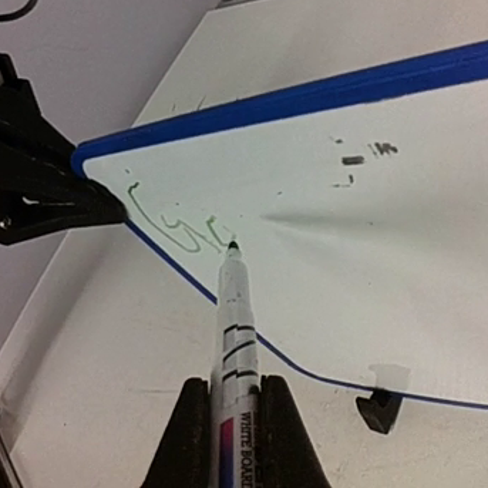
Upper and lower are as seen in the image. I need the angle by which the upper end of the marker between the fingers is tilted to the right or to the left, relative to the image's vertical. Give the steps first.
Ends: upper (235, 241); lower (236, 487)
Result: 0 degrees
